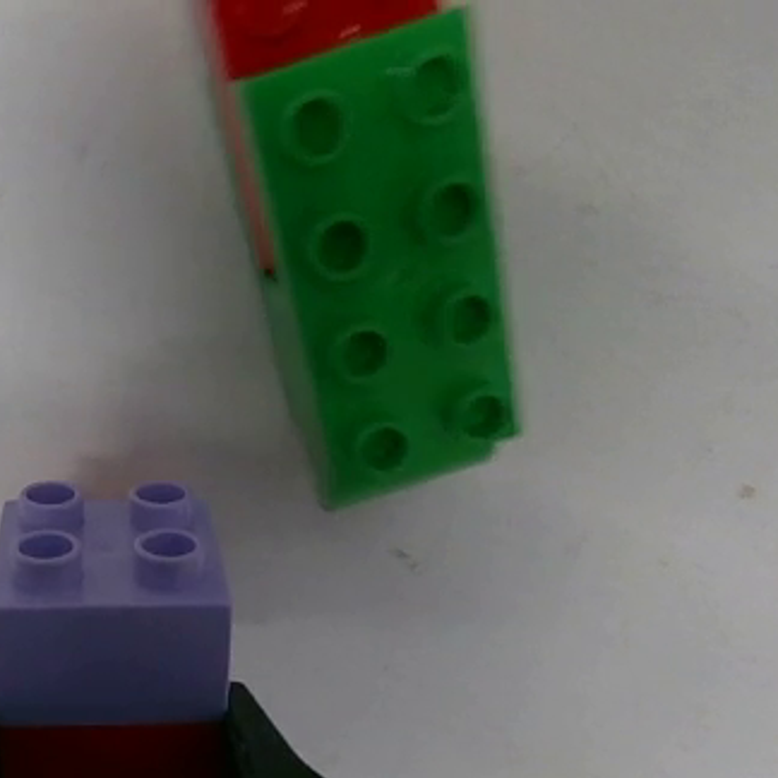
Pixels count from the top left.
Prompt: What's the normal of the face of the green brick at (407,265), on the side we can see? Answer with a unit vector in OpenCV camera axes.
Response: x=0.32, y=0.34, z=-0.88

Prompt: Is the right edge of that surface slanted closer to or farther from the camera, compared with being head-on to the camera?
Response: Farther

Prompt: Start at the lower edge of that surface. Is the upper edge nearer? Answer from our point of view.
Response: Yes

